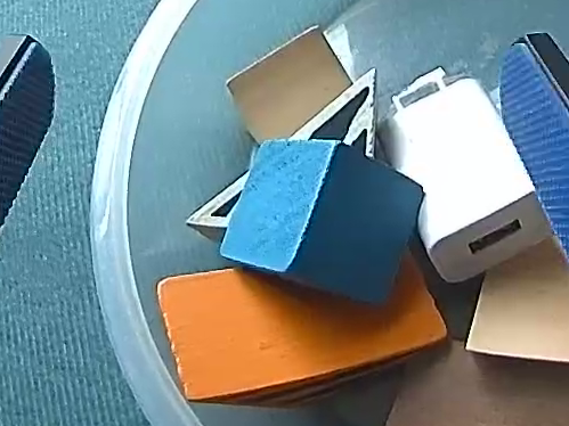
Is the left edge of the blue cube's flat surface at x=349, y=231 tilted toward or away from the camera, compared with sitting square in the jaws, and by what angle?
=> toward by 32°
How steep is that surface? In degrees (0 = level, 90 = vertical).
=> 52°
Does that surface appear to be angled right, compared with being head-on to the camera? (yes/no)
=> yes
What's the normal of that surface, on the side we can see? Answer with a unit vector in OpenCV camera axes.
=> (0.54, 0.12, -0.83)
